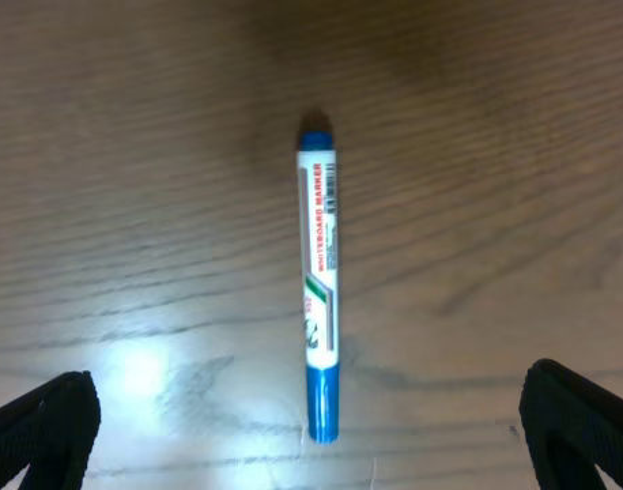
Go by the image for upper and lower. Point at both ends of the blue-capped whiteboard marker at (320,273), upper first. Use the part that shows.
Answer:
(316,112) and (325,443)
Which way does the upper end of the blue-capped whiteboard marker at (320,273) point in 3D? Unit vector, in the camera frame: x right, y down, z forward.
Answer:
(-0.03, -0.97, -0.22)
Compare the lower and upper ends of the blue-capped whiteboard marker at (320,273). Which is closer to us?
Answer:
Upper.
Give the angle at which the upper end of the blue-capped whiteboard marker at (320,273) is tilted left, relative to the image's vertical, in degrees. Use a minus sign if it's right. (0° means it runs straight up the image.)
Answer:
1
